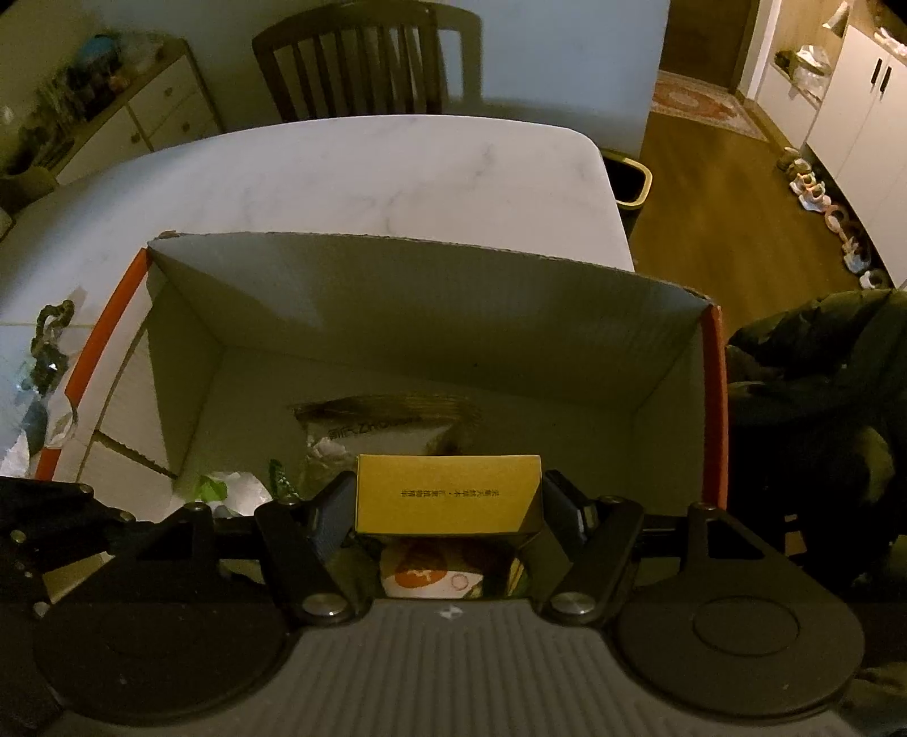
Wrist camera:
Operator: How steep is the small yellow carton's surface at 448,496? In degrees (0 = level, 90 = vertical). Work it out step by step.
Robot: Normal (right, down, forward): [0.05, -0.23, -0.97]
Up: [-0.06, -0.48, -0.87]
Result: 17 degrees
